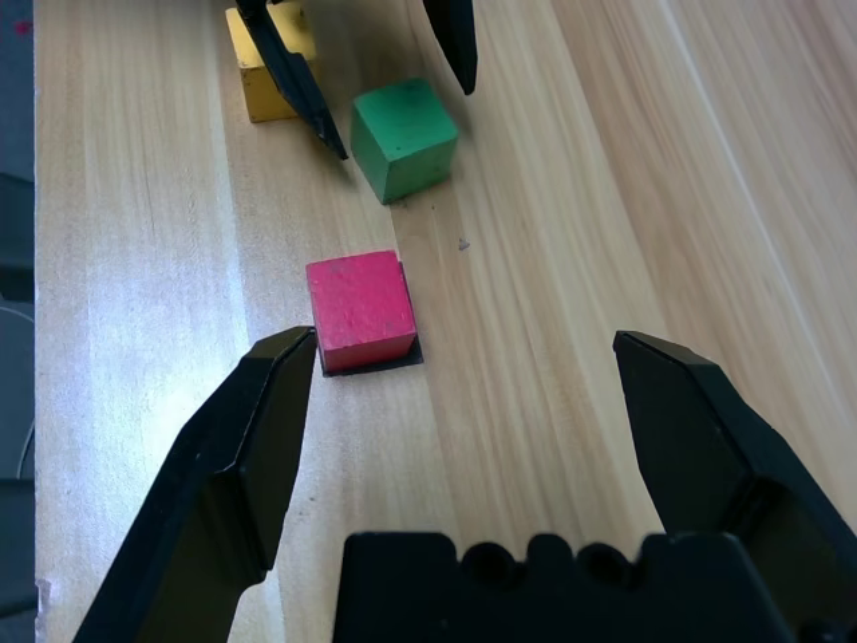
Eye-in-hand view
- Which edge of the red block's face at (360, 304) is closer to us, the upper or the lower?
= the lower edge
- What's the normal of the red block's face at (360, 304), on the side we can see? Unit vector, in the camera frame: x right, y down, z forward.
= x=0.15, y=-0.30, z=-0.94
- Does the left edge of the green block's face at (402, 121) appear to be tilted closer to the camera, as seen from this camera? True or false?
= true
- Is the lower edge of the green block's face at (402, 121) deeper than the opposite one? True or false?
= false
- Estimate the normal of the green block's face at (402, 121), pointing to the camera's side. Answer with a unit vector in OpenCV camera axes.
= x=0.16, y=-0.35, z=-0.92
